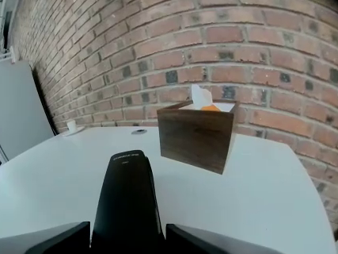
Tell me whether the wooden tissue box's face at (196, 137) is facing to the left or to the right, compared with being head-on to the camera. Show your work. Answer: Normal (right, down, forward): (-0.47, 0.30, -0.83)
Result: left
